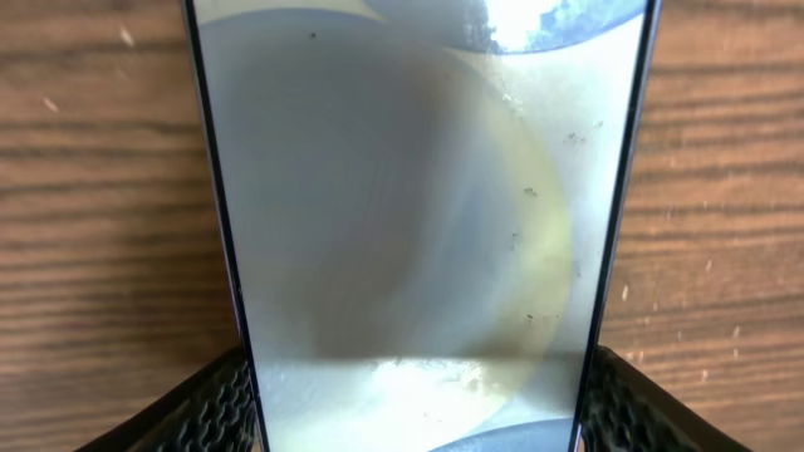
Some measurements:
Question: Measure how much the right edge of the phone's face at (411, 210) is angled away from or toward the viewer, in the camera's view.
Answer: 3 deg away from the viewer.

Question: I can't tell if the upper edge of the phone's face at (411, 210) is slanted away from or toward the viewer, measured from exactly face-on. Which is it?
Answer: Toward the viewer.

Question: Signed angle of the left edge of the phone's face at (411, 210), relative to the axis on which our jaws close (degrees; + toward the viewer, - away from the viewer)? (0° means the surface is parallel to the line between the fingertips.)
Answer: 2

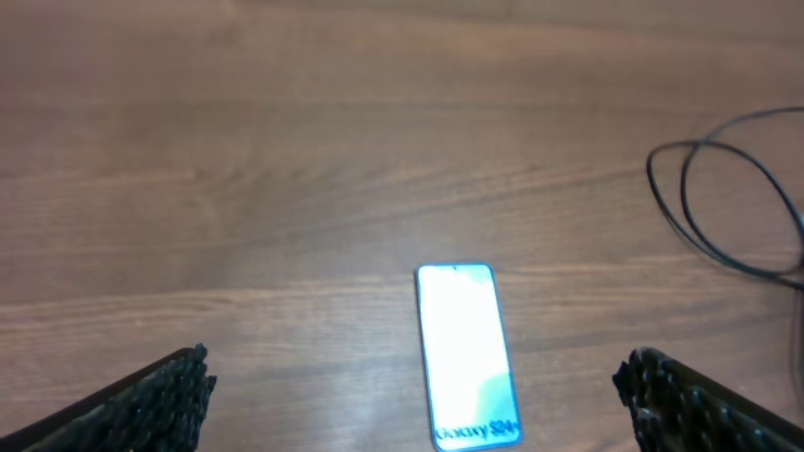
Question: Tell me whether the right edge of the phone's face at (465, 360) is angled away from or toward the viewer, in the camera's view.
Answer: Away from the viewer.

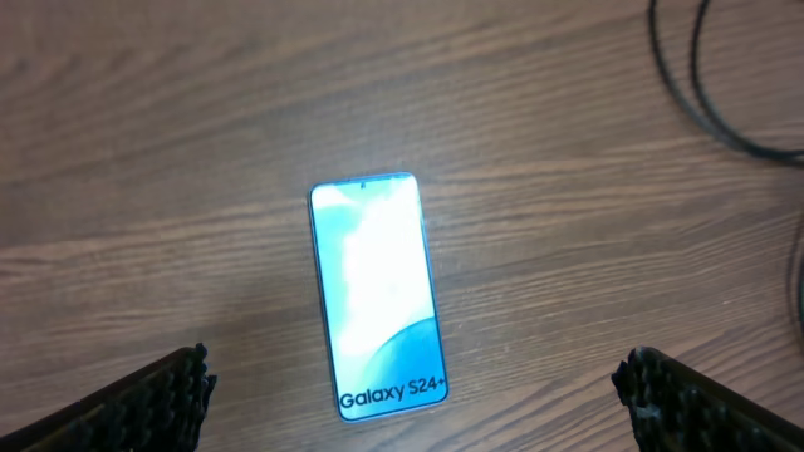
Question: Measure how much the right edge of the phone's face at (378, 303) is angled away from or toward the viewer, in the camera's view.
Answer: 7 deg away from the viewer.

